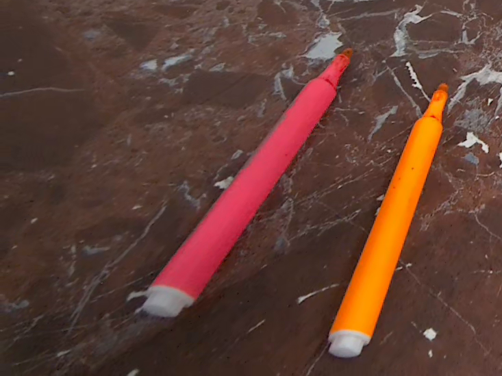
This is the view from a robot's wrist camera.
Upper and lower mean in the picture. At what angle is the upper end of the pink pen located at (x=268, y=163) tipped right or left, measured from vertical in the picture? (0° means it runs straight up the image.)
36° right
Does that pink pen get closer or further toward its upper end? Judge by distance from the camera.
Further
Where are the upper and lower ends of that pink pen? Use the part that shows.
(x=350, y=50) and (x=156, y=316)
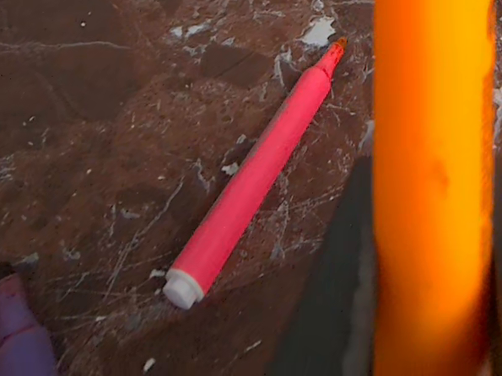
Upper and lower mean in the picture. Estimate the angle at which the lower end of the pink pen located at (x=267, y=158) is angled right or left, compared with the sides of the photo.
33° left
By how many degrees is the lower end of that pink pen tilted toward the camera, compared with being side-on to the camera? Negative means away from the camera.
26
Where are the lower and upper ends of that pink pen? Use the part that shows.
(x=174, y=303) and (x=343, y=41)
